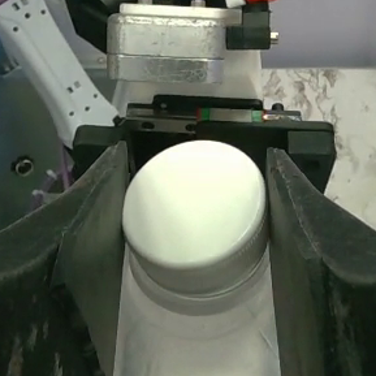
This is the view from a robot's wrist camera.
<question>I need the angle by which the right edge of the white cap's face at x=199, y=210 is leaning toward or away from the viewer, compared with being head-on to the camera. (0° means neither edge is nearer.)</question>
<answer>7 degrees toward</answer>
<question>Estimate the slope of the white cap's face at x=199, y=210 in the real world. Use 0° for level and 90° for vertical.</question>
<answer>3 degrees</answer>
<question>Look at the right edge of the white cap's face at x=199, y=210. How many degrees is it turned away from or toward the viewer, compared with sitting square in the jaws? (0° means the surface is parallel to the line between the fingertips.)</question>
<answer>3 degrees toward</answer>
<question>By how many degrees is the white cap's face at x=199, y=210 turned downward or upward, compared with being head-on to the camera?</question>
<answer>29 degrees up</answer>
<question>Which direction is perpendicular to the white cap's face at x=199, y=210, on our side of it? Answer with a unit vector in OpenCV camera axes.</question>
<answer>[-0.13, -0.51, -0.85]</answer>
